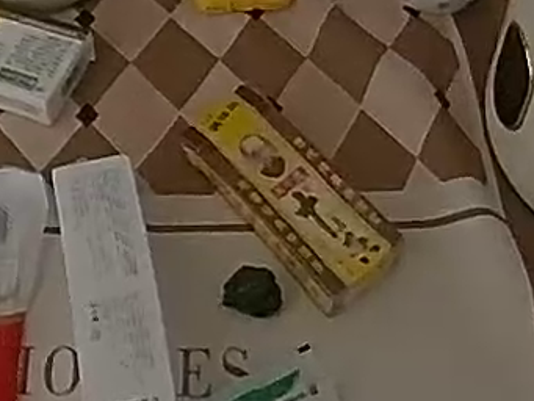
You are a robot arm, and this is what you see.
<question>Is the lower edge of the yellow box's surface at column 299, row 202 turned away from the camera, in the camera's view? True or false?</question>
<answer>False.</answer>
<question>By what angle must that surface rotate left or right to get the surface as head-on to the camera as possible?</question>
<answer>Turn it 5° left.</answer>
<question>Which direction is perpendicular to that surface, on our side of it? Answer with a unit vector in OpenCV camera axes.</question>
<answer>(0.05, -0.60, -0.80)</answer>
